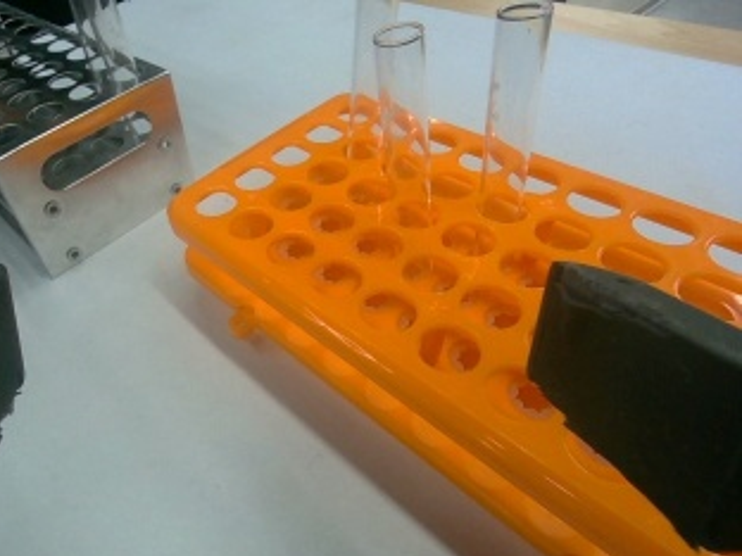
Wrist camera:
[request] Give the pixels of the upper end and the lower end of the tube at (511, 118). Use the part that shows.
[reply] (525, 2) and (499, 221)
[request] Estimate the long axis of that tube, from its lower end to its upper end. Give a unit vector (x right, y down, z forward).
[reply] (-0.08, -0.66, -0.74)
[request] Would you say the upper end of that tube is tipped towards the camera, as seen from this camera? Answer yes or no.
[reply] yes
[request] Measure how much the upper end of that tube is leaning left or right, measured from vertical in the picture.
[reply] right by 7°
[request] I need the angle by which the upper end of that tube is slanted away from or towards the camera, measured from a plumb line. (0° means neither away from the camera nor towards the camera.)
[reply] towards by 3°
